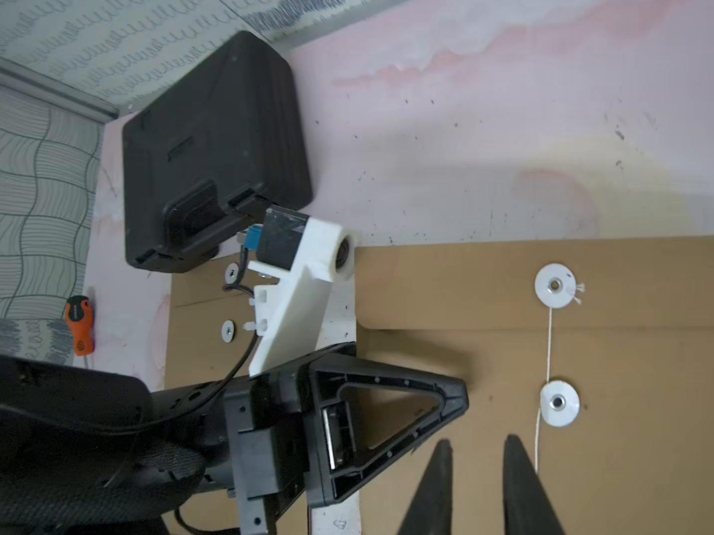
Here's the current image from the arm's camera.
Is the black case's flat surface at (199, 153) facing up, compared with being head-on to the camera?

Yes.

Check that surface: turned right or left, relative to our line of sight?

Left.

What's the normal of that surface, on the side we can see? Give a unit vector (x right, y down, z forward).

(-0.63, -0.13, -0.77)

